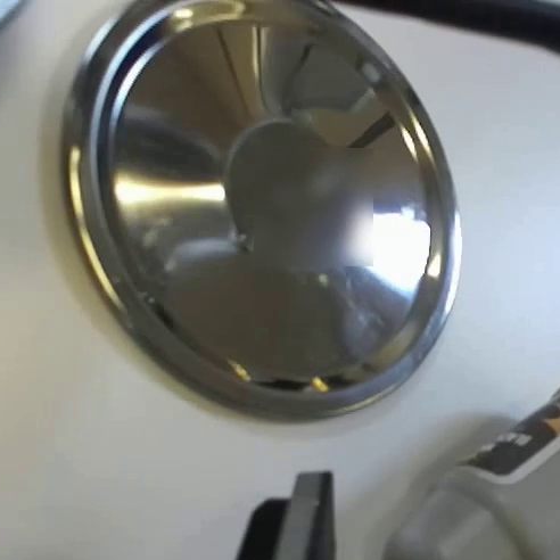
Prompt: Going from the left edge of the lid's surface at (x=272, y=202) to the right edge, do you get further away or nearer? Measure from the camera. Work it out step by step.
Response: Normal (right, down, forward): (0.47, -0.25, -0.85)
Result: Further away.

